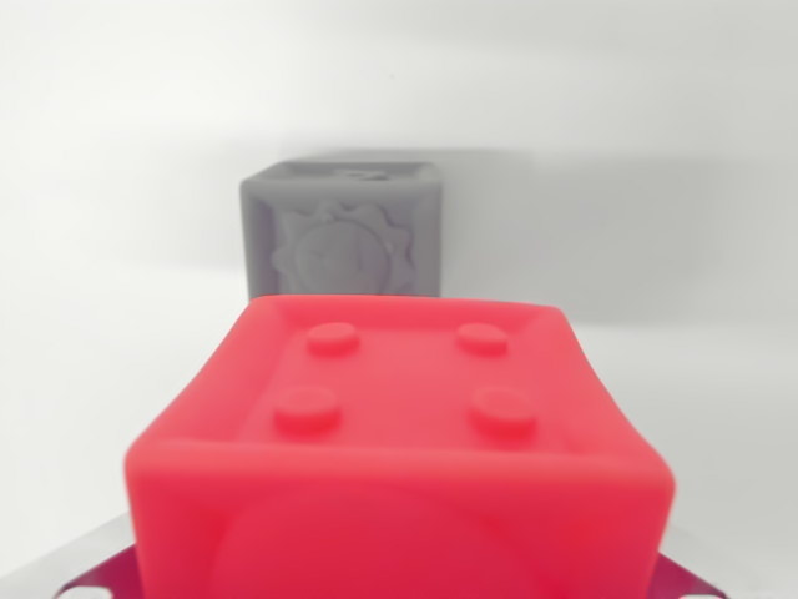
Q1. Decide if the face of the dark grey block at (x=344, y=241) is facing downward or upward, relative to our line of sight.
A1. Downward

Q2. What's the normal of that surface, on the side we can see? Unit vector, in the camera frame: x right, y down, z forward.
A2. x=-0.04, y=0.25, z=-0.97

